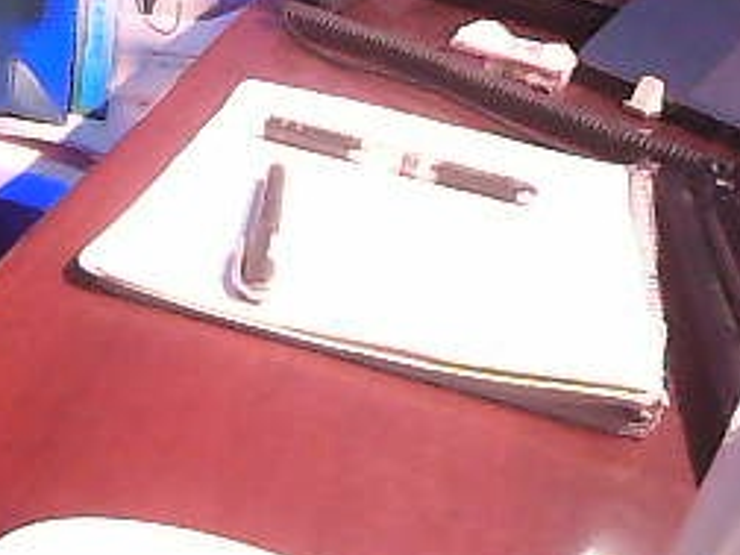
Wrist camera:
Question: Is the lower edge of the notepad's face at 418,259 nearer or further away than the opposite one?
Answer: nearer

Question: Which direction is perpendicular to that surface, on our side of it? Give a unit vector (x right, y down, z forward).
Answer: [0.23, -0.90, -0.36]

